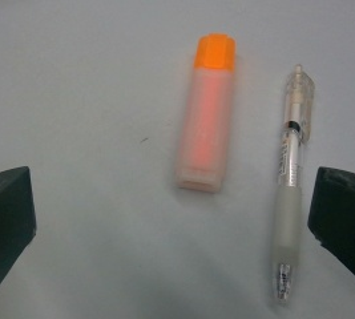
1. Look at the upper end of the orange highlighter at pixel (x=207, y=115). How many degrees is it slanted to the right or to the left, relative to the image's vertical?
To the right by 9°
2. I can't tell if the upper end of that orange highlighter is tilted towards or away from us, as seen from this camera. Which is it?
Away from us
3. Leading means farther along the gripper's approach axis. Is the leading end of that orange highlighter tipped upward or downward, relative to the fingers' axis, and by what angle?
Upward by 44°
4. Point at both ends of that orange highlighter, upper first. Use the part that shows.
(x=220, y=33) and (x=196, y=189)
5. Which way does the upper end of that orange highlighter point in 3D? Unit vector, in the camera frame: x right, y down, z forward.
[0.17, -0.86, 0.49]
